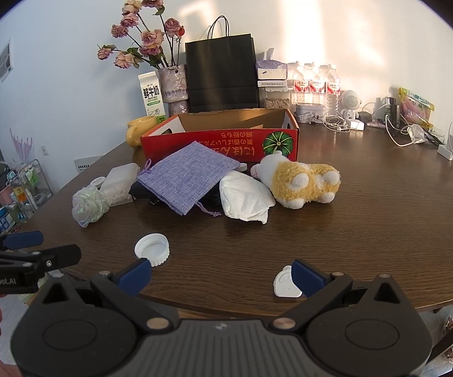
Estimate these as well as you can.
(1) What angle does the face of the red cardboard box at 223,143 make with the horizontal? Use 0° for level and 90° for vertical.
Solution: 88 degrees
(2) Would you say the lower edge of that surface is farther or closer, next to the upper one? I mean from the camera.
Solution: farther
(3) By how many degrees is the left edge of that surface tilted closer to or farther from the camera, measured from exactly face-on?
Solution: 11 degrees farther from the camera
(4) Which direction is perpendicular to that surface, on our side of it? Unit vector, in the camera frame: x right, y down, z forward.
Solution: (-0.16, 0.54, -0.82)
